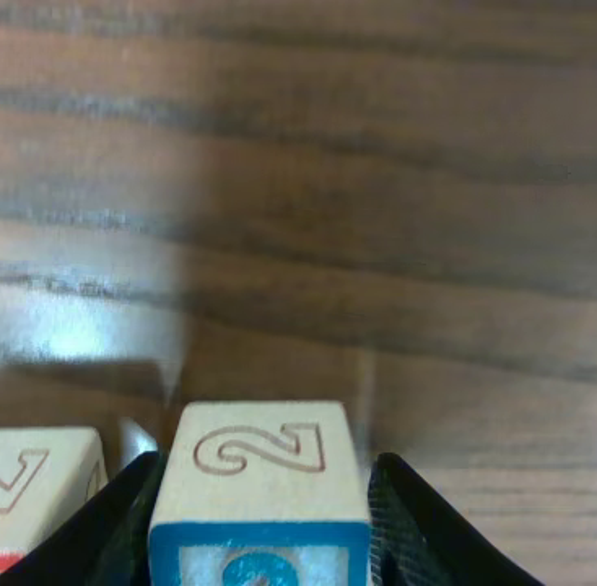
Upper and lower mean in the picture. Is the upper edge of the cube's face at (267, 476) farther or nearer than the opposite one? farther
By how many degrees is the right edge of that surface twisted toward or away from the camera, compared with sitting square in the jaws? 1° toward
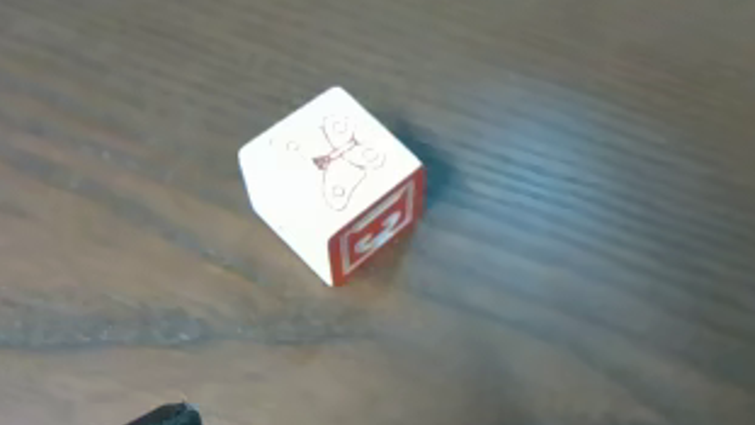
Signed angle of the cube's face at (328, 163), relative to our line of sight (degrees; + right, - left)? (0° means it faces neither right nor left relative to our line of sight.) -5
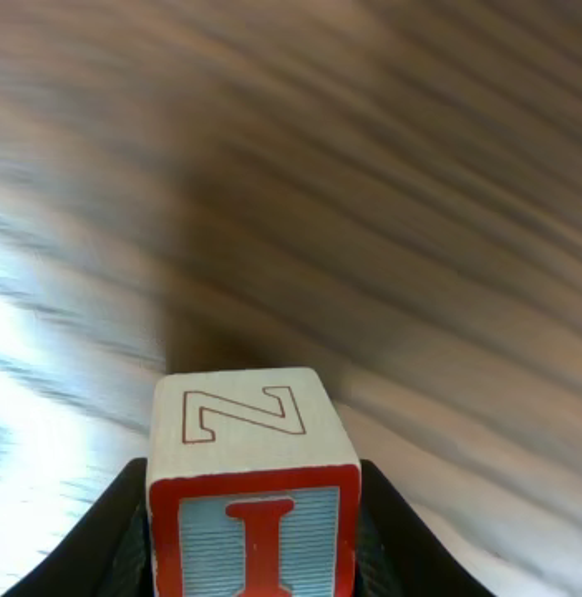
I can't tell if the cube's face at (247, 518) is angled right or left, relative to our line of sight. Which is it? right
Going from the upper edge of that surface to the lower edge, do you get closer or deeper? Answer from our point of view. deeper
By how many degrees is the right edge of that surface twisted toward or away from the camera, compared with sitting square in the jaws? 7° away
